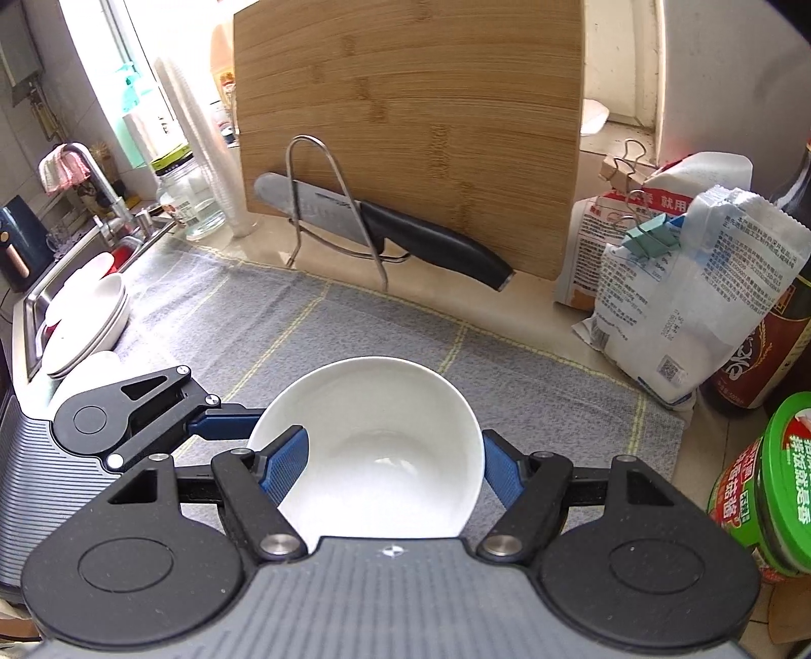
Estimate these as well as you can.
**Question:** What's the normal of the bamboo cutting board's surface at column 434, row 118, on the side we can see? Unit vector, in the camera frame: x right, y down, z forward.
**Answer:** [-0.57, 0.43, -0.70]

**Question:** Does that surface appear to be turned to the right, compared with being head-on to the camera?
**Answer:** no

